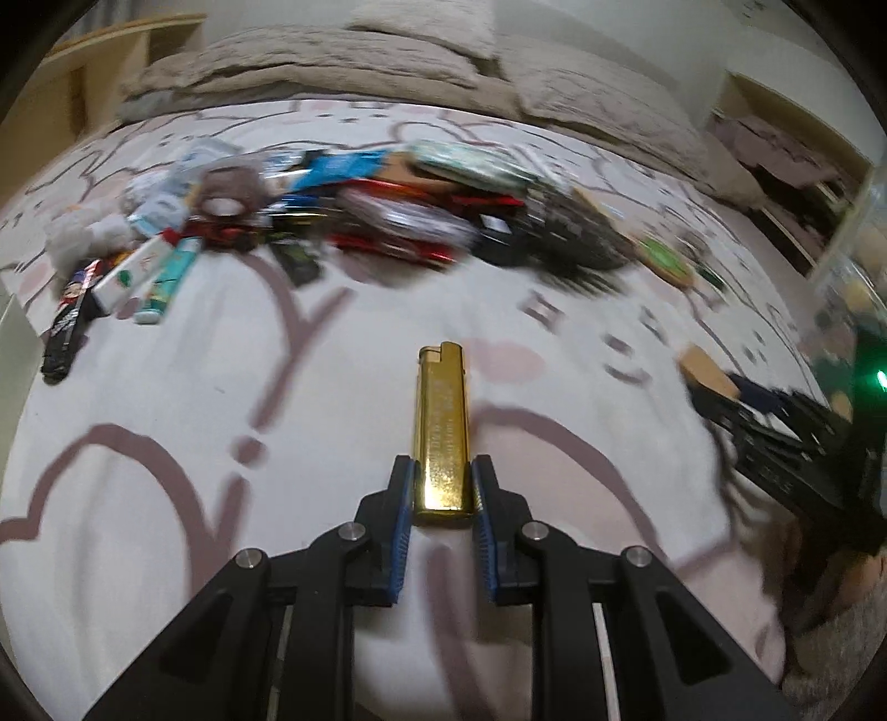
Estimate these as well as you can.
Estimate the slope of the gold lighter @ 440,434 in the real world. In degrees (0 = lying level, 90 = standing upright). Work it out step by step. Ends: upper 440,341; lower 441,528
Axis, lower to upper (right, down, forward): [-0.01, -0.76, 0.65]
Up: [0.18, -0.62, -0.76]
Result: 2°.
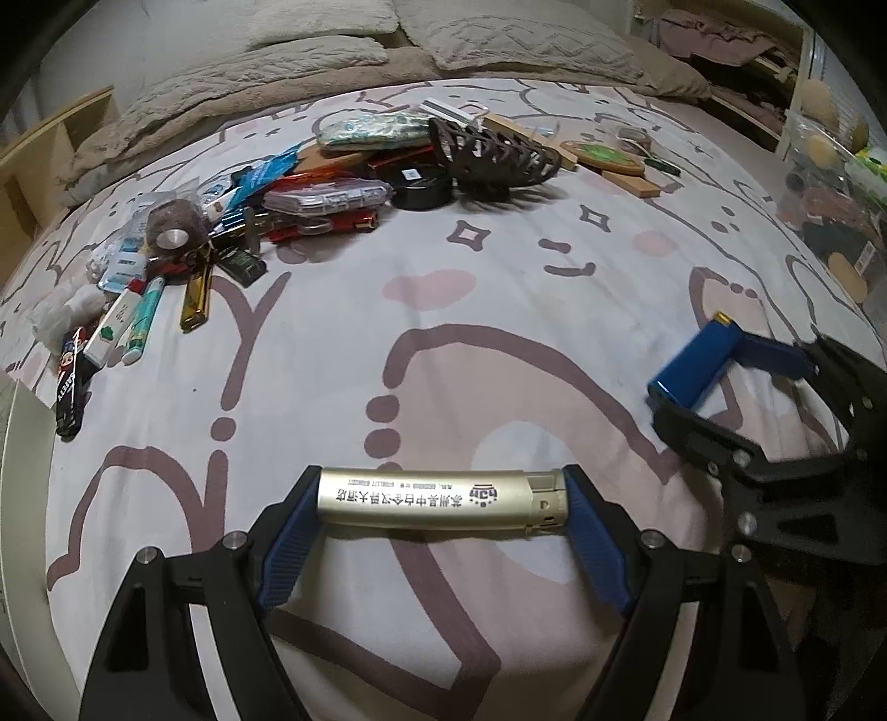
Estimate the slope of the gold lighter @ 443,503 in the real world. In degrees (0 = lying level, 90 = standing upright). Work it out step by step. Ends: left 317,493; right 569,501
Axis, right to left (right, down, forward): [-1.00, -0.01, 0.05]
Up: [-0.03, -0.58, -0.81]
Result: 0°.
